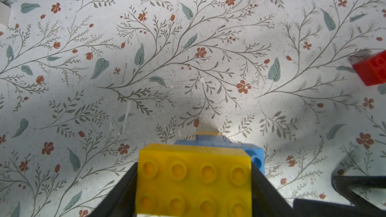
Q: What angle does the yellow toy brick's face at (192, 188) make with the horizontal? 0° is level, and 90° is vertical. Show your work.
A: Normal (right, down, forward): (-0.04, 0.01, -1.00)
Up: (-0.02, -0.04, -1.00)
Result: 3°
